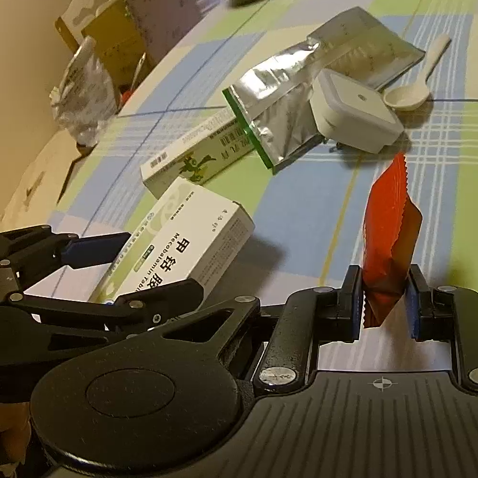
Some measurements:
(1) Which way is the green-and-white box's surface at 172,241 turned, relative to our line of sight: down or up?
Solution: Up.
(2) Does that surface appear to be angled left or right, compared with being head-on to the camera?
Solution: Left.
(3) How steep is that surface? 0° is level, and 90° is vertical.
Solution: 4 deg.
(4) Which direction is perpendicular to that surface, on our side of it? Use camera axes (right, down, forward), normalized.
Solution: (-0.42, -0.53, -0.74)
